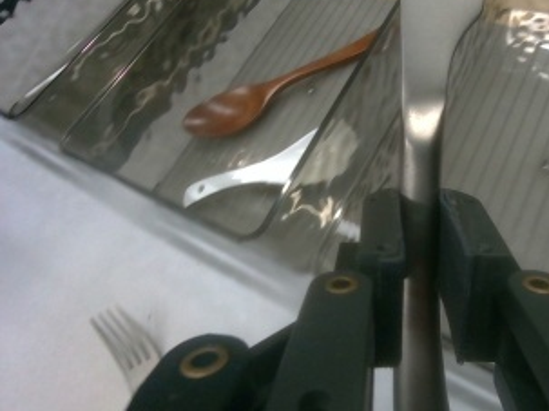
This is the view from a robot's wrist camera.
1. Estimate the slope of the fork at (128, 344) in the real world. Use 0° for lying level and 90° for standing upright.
0 degrees
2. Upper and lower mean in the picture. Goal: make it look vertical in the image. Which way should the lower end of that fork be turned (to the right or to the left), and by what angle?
Turn it 35 degrees to the left
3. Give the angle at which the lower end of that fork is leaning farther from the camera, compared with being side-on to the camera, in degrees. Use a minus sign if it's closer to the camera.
-33
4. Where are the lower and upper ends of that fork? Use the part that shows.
(151, 378) and (104, 310)
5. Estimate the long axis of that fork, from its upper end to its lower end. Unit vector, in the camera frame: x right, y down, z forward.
x=0.61, y=0.55, z=-0.56
